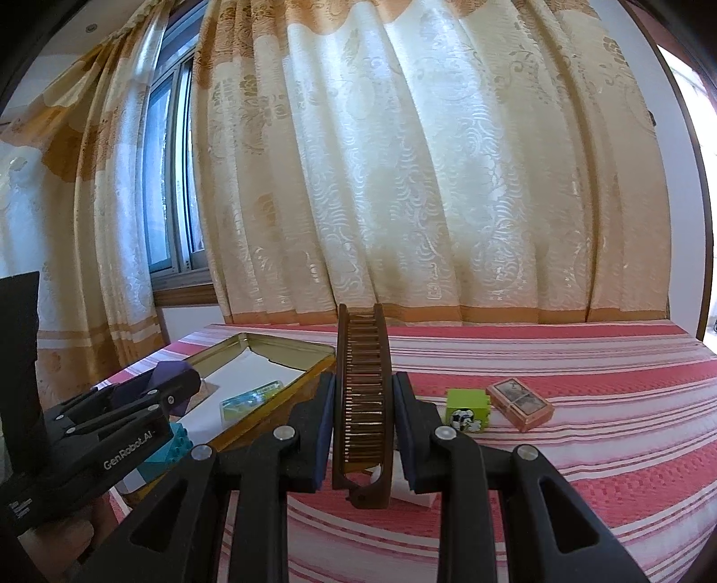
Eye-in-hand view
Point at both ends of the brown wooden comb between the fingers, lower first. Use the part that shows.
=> x=363, y=509 and x=364, y=303
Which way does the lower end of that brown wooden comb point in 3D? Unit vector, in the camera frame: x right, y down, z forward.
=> (-0.02, 0.69, -0.72)
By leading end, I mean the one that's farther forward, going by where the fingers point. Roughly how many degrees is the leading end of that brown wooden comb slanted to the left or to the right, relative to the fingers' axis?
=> right by 1 degree
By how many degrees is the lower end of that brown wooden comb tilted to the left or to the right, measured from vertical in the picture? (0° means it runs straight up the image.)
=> 0 degrees
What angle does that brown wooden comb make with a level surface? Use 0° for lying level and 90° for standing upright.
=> 31 degrees
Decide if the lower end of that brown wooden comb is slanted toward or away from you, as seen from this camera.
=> toward
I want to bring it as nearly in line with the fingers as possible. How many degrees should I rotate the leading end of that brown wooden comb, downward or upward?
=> turn it down by 32 degrees
